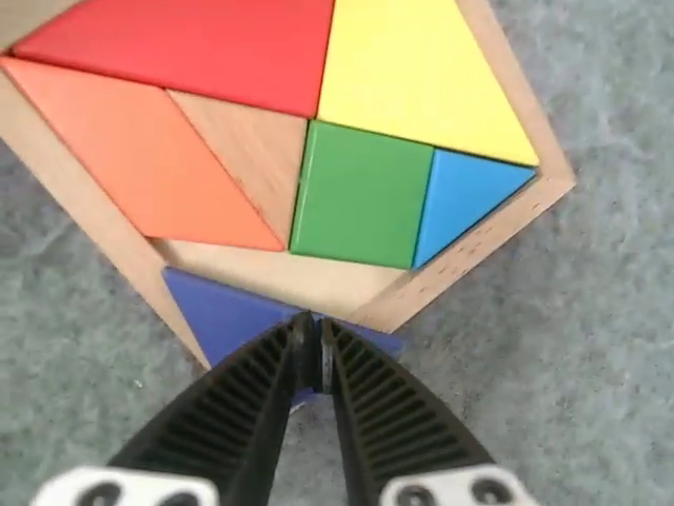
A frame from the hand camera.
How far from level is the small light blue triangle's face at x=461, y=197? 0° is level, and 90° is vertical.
1 degree
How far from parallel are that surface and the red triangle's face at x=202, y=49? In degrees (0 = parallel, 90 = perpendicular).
3 degrees
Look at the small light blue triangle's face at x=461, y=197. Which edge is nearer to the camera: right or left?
Left
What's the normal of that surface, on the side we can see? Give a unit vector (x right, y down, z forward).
(0.29, 0.17, -0.94)
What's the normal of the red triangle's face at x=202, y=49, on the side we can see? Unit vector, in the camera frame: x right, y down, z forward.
(0.28, 0.11, -0.95)
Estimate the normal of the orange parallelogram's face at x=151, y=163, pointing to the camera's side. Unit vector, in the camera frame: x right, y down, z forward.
(0.25, 0.13, -0.96)
